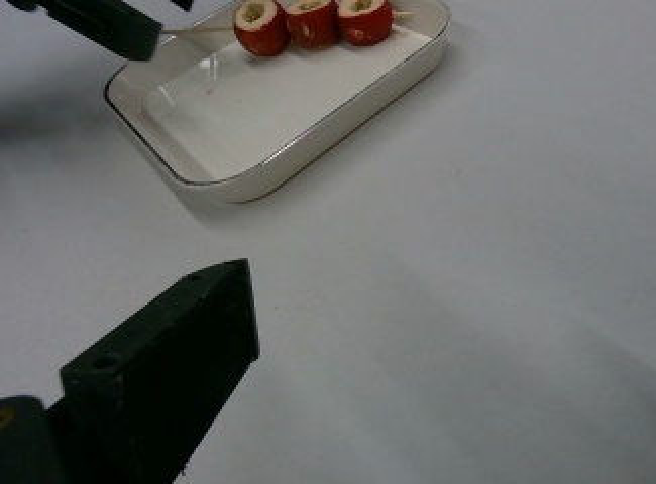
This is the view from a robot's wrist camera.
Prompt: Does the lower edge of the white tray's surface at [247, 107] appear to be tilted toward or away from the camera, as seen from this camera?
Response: Toward the camera.

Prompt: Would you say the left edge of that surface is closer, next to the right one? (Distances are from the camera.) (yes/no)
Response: No.

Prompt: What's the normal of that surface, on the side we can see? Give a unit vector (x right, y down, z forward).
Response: [-0.36, -0.57, -0.74]

